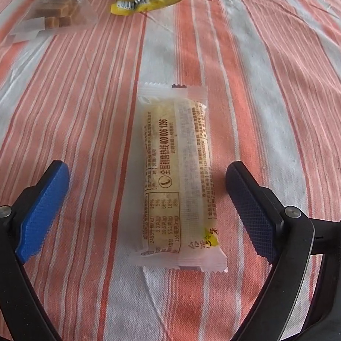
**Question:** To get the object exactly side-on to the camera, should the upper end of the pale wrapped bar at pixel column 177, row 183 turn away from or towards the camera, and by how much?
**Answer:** Turn it towards the camera by 19 degrees

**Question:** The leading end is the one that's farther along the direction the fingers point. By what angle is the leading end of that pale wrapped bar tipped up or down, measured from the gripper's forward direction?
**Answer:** Up by 39 degrees

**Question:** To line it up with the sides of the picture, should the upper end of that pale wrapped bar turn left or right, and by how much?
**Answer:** Turn it right by 3 degrees

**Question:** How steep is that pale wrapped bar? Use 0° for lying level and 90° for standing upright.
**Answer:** 2 degrees

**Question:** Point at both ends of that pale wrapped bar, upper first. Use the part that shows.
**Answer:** column 171, row 88 and column 180, row 277

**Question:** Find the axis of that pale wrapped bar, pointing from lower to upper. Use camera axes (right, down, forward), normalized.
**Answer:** x=-0.05, y=-0.95, z=0.32

